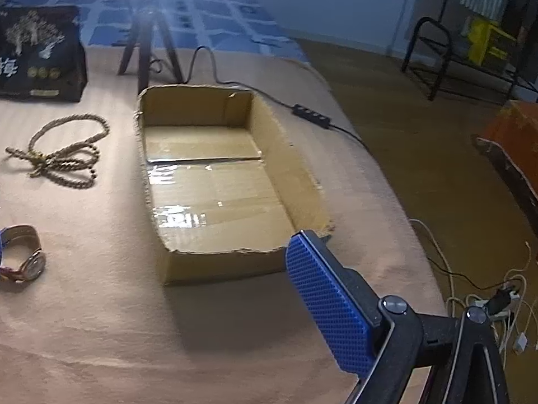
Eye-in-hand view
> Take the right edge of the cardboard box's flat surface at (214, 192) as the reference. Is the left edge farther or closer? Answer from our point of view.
Closer.
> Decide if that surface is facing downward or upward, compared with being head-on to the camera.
Up.
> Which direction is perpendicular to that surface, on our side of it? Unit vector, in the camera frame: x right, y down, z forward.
(0.30, -0.66, -0.69)
